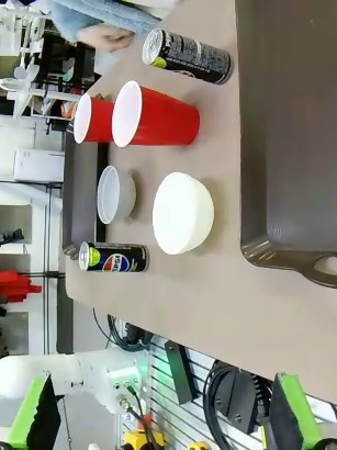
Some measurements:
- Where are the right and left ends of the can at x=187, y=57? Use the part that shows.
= x=230, y=72 and x=144, y=44
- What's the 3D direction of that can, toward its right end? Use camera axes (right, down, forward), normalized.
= x=0.86, y=0.08, z=0.50
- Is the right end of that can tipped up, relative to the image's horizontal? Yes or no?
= no
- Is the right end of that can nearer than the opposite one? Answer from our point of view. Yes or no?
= no
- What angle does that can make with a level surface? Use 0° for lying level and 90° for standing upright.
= 87 degrees
